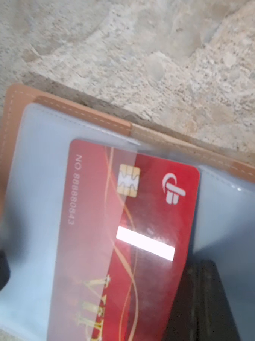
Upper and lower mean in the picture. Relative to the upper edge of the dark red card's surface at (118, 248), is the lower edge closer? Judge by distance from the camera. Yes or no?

No

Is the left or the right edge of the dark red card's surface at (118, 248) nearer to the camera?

Right

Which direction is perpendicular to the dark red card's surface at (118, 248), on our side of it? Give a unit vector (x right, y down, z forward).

x=-0.46, y=0.15, z=-0.88

